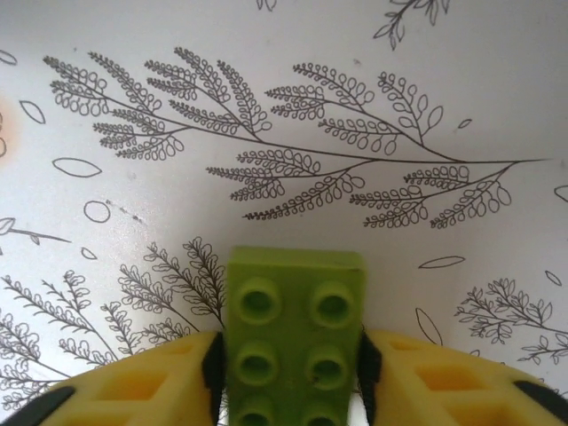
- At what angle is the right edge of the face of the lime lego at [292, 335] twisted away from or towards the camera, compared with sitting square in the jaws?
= 2 degrees towards.
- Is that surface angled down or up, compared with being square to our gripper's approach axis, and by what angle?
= 8 degrees up.
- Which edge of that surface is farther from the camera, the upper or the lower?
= Lower.
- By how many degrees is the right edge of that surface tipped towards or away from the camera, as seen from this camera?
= 1 degree towards.
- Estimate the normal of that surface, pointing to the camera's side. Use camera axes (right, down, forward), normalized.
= x=-0.03, y=0.29, z=-0.96
